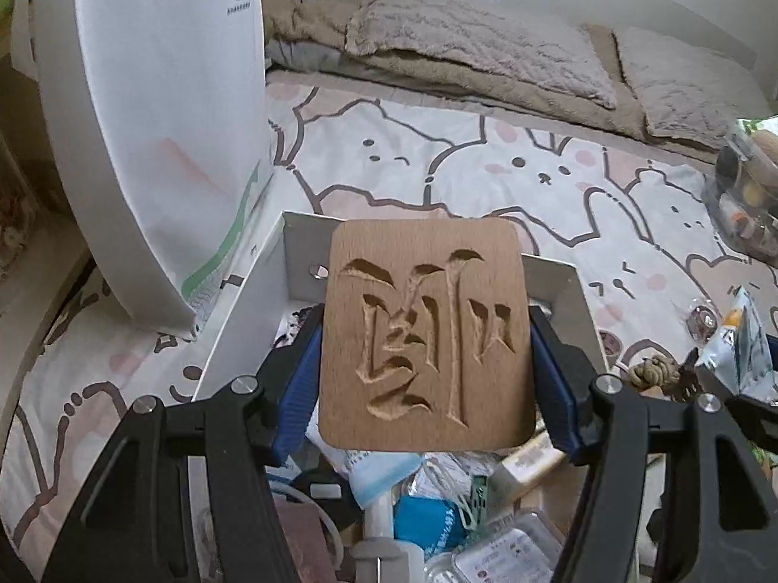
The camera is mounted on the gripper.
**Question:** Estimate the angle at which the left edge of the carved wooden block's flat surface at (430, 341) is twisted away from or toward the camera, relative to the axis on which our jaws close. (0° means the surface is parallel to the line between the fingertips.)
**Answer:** away by 1 degree

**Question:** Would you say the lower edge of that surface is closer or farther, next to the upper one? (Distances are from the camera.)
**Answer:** closer

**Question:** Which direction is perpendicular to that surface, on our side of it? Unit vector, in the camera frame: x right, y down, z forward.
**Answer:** x=-0.10, y=-0.28, z=-0.96

